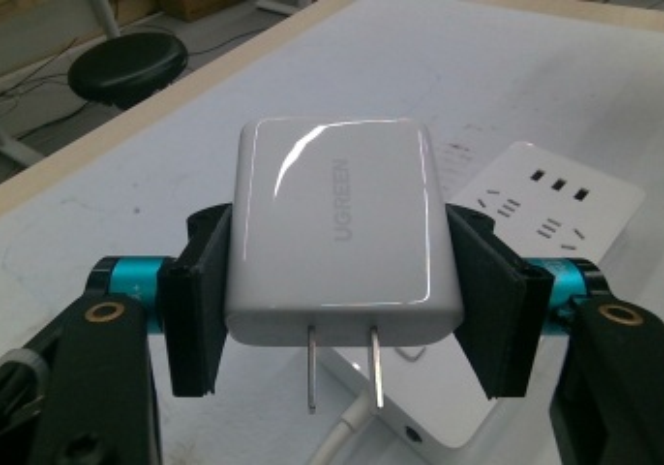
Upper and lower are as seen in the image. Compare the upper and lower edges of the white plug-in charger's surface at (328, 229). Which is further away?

the upper edge

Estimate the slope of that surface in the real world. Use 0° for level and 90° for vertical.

12°

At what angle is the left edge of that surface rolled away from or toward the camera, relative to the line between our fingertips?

away from the camera by 1°

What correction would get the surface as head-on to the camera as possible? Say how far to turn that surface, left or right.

turn it left by 3°

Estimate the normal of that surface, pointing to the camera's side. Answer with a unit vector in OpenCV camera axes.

x=0.06, y=-0.52, z=-0.85

